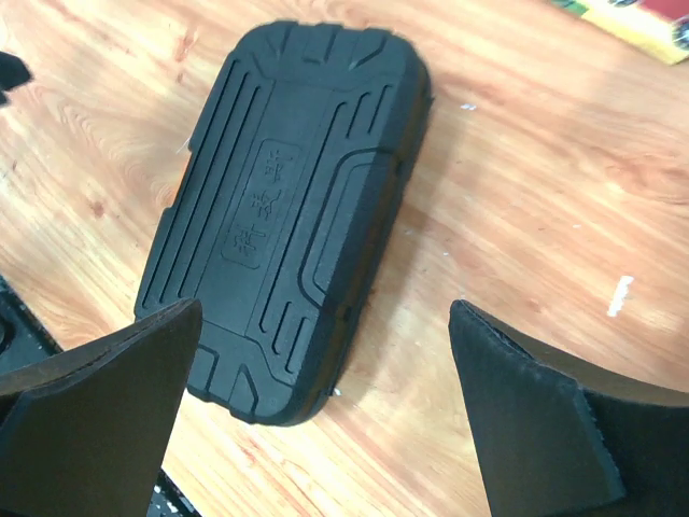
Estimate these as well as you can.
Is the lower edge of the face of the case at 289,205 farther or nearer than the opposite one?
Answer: Nearer
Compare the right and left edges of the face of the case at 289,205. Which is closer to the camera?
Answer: The right edge
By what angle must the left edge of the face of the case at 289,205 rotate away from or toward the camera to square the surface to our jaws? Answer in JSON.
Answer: {"turn": "toward", "degrees": 17}
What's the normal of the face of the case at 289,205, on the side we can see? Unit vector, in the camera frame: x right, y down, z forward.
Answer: x=-0.29, y=-0.16, z=-0.94
